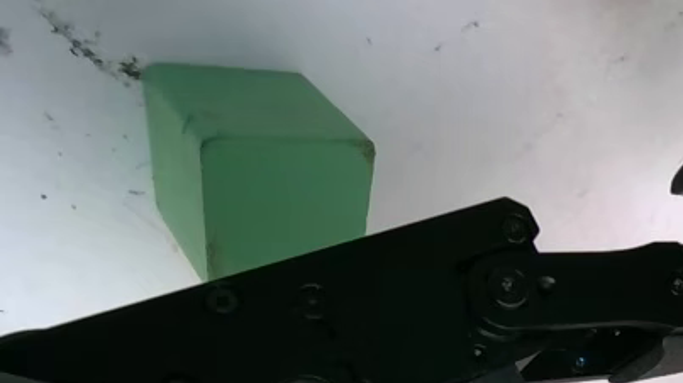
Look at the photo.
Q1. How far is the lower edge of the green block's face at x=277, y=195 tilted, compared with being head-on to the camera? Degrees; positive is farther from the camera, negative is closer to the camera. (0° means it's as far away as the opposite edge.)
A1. 28

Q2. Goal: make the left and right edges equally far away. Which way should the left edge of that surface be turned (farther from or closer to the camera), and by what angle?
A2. turn it farther from the camera by 23 degrees

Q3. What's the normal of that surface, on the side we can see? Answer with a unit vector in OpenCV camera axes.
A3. (0.41, 0.44, -0.80)

